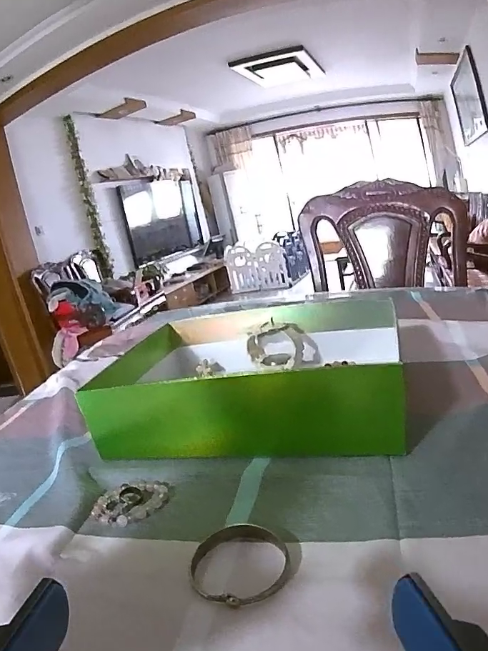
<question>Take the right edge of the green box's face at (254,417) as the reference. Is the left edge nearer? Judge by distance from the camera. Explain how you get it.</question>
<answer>Normal (right, down, forward): x=-0.26, y=0.31, z=-0.91
Result: No.</answer>
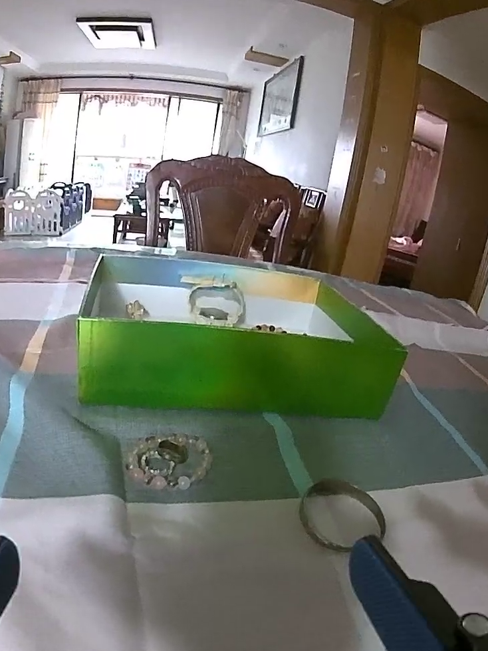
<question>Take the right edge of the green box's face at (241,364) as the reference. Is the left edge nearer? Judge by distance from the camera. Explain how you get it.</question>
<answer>Normal (right, down, forward): x=0.23, y=0.41, z=-0.88
Result: Yes.</answer>
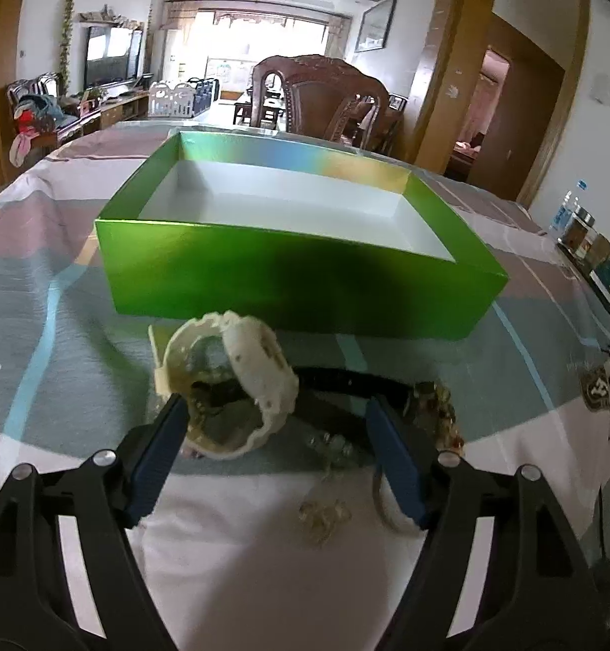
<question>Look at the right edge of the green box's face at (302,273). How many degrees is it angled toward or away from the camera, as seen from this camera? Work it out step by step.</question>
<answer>Normal (right, down, forward): x=0.11, y=0.76, z=-0.64
Result: 8 degrees away from the camera.</answer>
